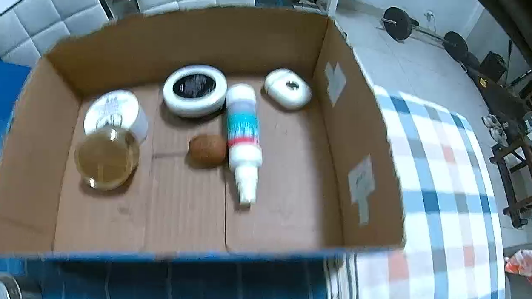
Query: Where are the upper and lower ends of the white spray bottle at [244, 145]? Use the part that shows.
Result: [239, 83] and [247, 207]
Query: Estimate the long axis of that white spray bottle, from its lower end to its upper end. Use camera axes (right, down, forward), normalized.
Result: [-0.06, -0.91, 0.42]
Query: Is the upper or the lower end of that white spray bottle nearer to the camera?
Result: Lower.
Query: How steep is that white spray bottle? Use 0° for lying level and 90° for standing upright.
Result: 5 degrees.
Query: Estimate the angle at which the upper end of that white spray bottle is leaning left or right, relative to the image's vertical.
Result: Left by 4 degrees.
